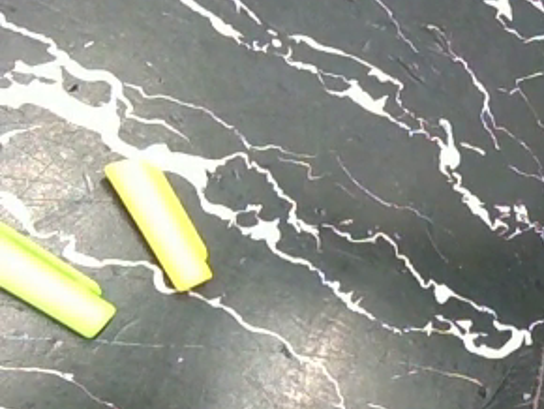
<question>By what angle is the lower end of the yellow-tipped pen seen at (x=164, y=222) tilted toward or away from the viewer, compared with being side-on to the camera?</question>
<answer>5° toward</answer>
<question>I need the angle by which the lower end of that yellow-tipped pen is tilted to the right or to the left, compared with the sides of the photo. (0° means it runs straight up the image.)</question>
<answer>31° right</answer>
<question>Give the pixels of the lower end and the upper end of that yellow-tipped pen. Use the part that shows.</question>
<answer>(x=201, y=283) and (x=125, y=158)</answer>
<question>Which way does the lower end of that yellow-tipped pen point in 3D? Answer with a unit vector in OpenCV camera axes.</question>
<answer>[0.46, 0.88, -0.05]</answer>
